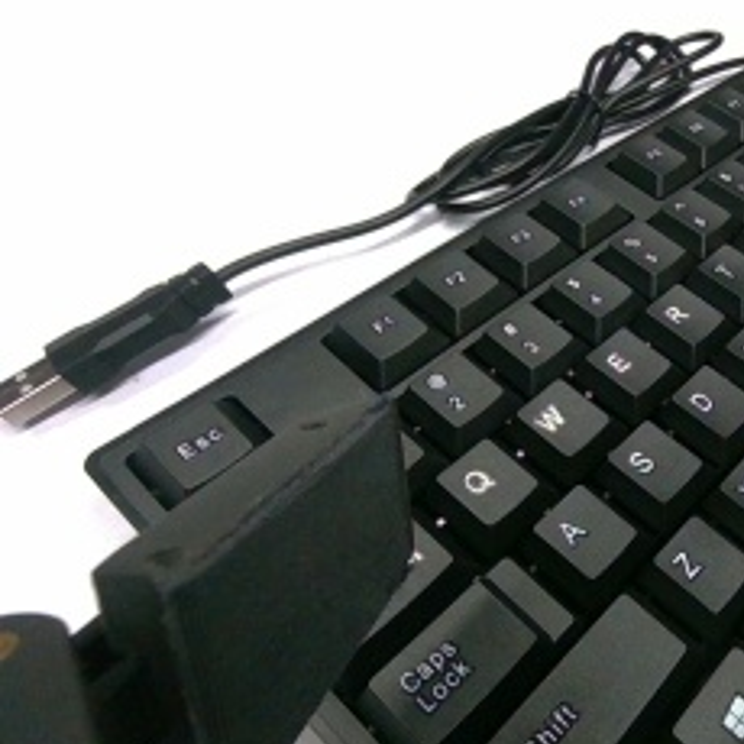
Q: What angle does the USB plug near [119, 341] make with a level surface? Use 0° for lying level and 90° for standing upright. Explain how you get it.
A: Ends: left [0, 414]; right [219, 277]
Axis, right to left (right, down, forward): [-0.74, 0.64, -0.19]
Up: [-0.21, -0.62, -0.76]
Result: 6 degrees
